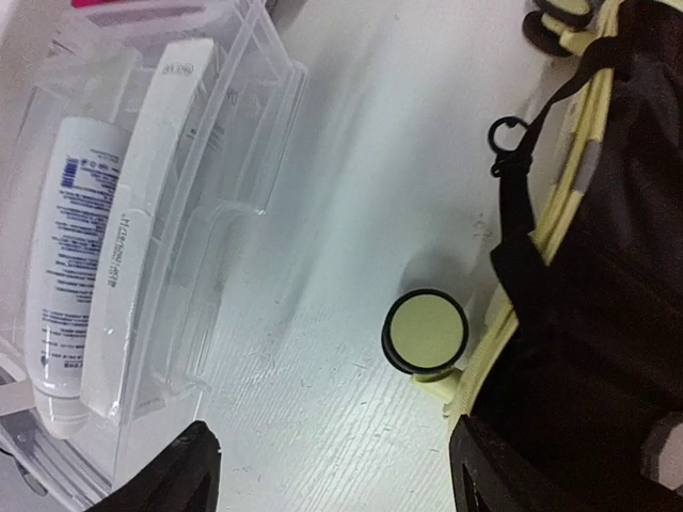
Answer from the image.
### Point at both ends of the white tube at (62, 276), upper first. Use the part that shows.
(101, 121) and (53, 437)

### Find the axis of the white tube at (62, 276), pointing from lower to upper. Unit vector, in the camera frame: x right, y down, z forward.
[0.23, -0.97, 0.03]

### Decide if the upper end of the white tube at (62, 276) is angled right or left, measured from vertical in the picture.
Right.

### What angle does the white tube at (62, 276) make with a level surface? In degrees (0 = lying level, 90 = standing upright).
1 degree.

